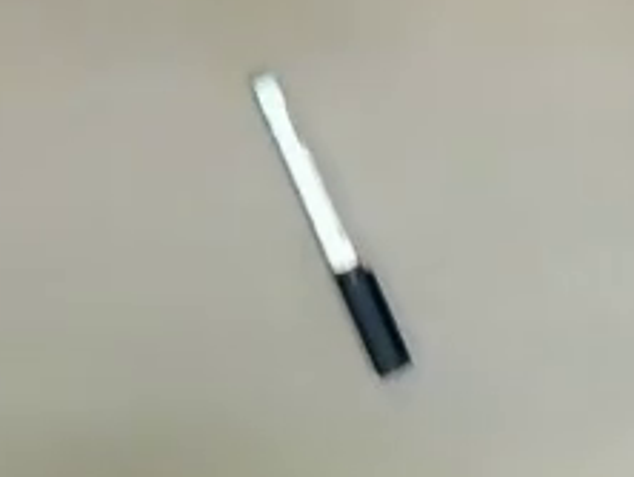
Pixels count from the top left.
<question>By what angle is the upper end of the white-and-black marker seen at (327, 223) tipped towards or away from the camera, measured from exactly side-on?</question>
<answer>5° away</answer>
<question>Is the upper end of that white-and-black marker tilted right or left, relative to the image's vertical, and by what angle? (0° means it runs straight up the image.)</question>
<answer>26° left</answer>
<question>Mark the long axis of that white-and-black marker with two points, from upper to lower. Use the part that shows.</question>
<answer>(255, 77) and (396, 371)</answer>
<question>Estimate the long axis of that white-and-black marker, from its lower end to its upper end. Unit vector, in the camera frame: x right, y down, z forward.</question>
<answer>x=-0.43, y=-0.90, z=0.08</answer>
